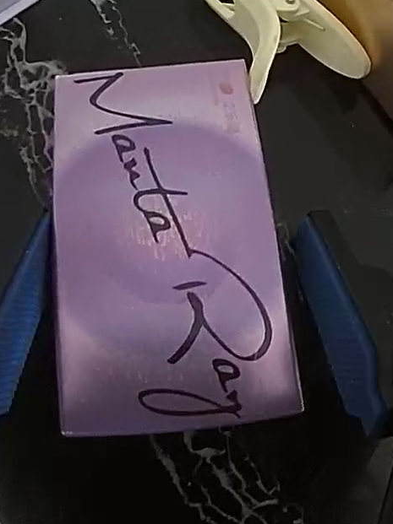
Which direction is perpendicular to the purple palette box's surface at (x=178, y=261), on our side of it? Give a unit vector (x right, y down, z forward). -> [0.07, -0.22, -0.97]
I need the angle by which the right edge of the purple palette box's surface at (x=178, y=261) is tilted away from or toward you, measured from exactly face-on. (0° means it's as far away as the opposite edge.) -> away from me by 2°
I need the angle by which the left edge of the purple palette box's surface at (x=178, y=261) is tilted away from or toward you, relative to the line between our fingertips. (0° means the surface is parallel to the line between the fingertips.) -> toward me by 1°
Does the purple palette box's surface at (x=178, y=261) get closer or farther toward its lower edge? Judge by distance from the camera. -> closer
